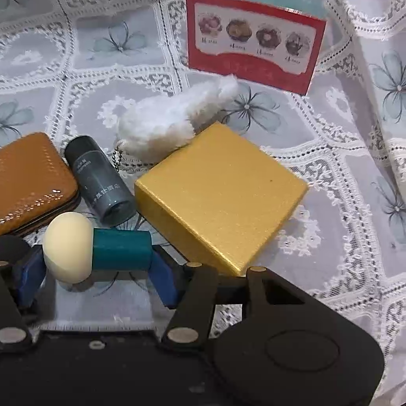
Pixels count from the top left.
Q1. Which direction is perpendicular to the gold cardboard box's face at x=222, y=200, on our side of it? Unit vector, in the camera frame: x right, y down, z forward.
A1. x=0.14, y=-0.53, z=-0.83

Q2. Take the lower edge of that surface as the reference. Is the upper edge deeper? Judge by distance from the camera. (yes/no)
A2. yes

